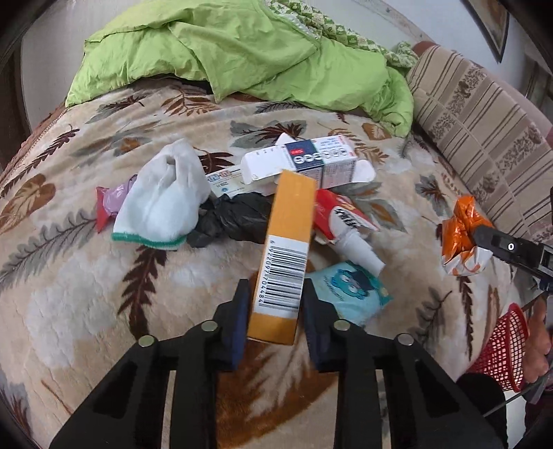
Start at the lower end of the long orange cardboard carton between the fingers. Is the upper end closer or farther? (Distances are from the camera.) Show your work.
Ends: upper (299, 171); lower (266, 342)
Axis, lower to upper (right, down, forward): (0.19, -0.88, 0.44)
Result: Farther.
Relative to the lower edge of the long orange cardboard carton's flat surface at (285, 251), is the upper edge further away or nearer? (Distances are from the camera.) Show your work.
Normal (right, down, forward): (0.13, -0.43, -0.89)
Result: Further away.
